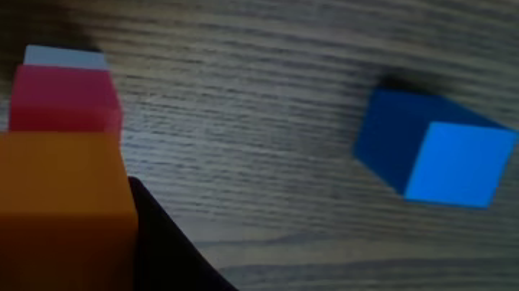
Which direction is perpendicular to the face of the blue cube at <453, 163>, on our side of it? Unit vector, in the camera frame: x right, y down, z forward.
[0.37, 0.43, -0.82]
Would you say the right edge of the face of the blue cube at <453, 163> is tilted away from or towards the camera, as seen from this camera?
away from the camera
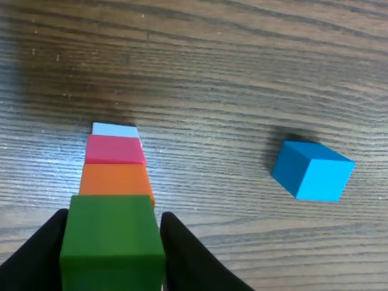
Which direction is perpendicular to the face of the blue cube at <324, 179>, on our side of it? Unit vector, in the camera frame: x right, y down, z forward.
[0.28, 0.36, -0.89]
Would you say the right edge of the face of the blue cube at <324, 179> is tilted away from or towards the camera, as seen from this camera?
away from the camera
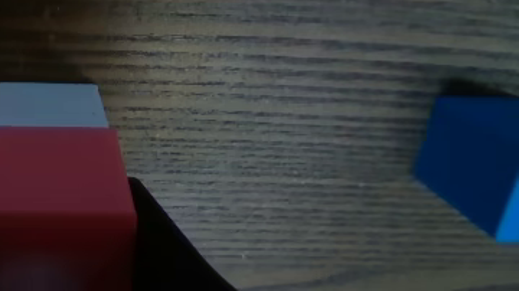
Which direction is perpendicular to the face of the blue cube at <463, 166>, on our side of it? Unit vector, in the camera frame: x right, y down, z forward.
[-0.89, 0.00, -0.45]
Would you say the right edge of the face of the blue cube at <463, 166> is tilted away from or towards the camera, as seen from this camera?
towards the camera
